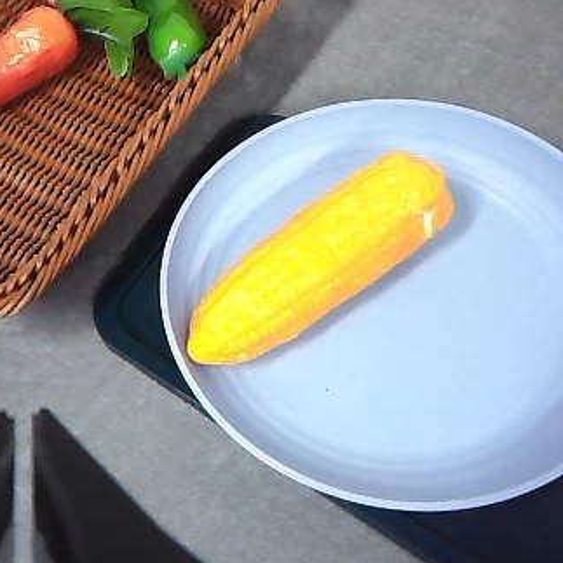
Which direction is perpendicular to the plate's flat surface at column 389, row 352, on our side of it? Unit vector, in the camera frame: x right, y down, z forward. x=-0.02, y=-0.43, z=-0.90
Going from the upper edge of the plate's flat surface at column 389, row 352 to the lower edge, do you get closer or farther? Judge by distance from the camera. closer
